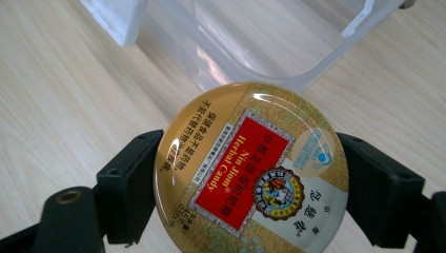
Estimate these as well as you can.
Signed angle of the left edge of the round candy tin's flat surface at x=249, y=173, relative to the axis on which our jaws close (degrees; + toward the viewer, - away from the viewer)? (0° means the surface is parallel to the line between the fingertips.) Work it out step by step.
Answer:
Normal (right, down, forward): x=-0.01, y=-0.18, z=-0.98
Line between the fingertips: x=1.00, y=0.01, z=0.01
Result: -1
